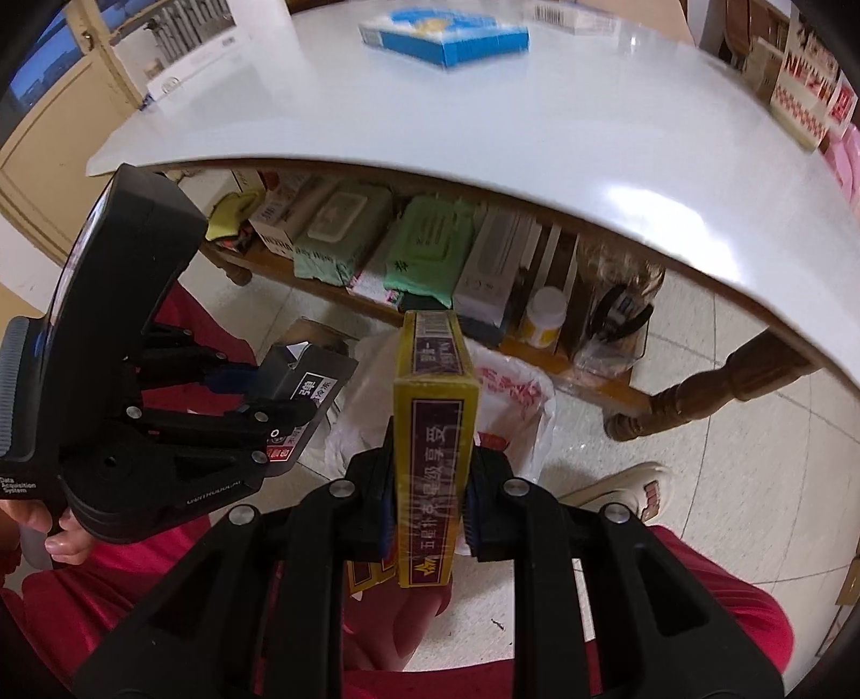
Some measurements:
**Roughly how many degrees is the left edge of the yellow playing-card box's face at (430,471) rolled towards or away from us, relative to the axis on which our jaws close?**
0°

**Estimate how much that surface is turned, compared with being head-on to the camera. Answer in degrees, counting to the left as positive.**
0

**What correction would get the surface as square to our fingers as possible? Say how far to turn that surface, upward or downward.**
turn it 7° up

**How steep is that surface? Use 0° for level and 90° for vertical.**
42°

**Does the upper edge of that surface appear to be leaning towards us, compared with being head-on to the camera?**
yes

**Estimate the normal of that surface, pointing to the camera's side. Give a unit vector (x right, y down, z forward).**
(0.00, 0.39, -0.92)

